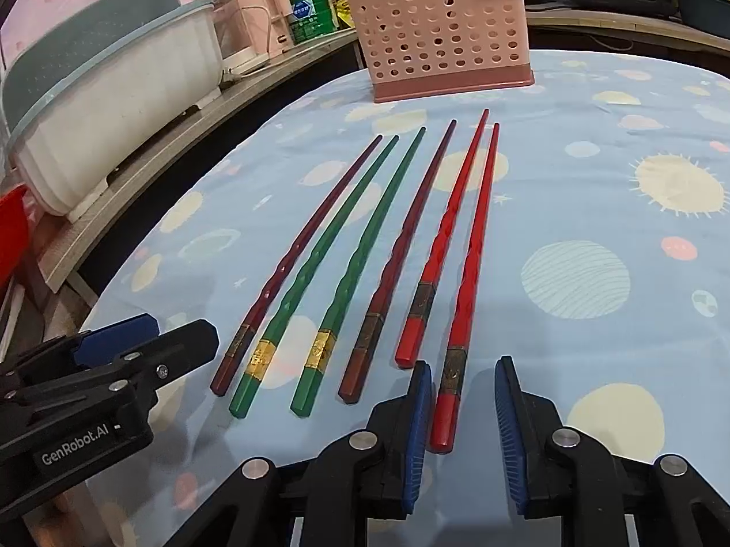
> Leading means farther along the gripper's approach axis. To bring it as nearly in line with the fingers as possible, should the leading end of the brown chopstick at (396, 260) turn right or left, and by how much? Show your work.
Ends: upper (454, 120); lower (346, 404)
Axis, lower to upper (right, down, forward): [0.32, -0.73, 0.60]
Fingers: [0.26, -0.23, 0.94]
Result: turn it 10° left
